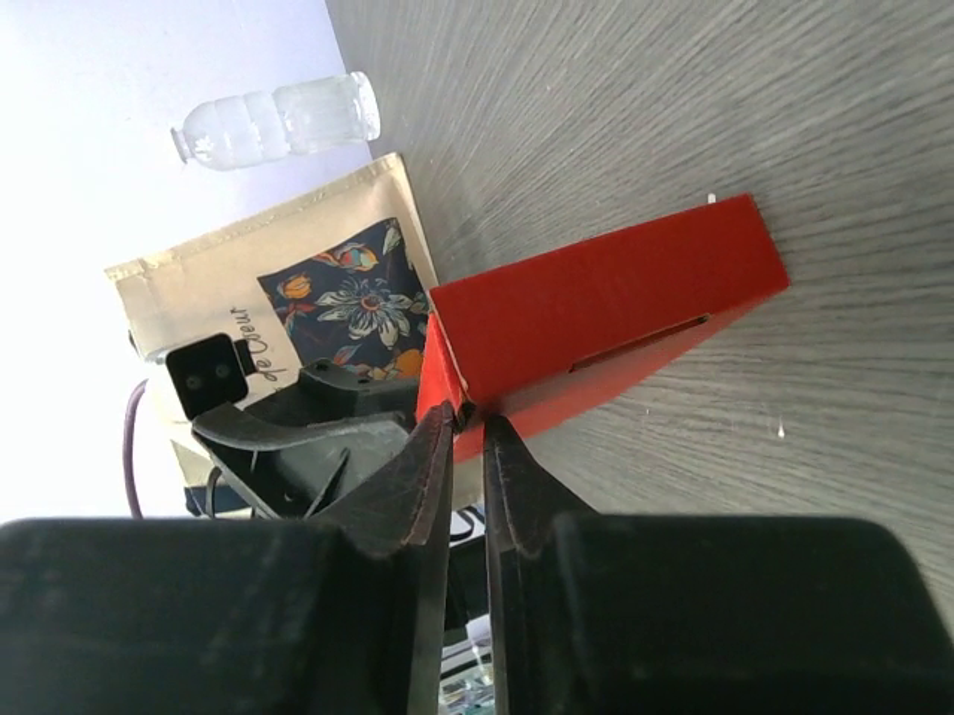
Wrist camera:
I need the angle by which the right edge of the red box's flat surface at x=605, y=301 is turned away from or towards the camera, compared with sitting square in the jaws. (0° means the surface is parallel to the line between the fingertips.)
away by 7 deg
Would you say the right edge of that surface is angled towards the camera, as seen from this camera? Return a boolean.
false
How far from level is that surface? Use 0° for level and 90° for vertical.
88 deg
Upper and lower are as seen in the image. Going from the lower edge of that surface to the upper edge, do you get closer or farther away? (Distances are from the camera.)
farther away
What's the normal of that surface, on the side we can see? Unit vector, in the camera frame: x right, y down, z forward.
x=0.12, y=-0.18, z=-0.98
